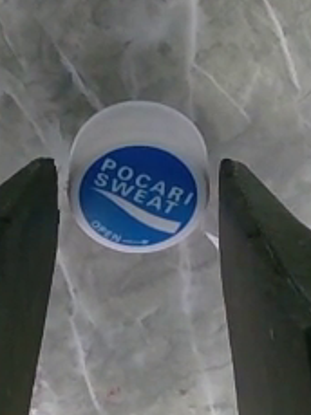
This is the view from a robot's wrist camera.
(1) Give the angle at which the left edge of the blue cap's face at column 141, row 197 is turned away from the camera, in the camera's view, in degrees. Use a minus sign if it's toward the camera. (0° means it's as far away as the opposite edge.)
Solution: -1
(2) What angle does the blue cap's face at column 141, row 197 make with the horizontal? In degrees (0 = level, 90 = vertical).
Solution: 11 deg
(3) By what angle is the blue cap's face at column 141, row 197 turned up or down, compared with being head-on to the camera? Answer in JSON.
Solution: {"direction": "down", "degrees": 22}
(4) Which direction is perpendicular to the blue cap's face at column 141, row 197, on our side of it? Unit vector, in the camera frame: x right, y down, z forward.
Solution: (0.03, 0.39, -0.92)
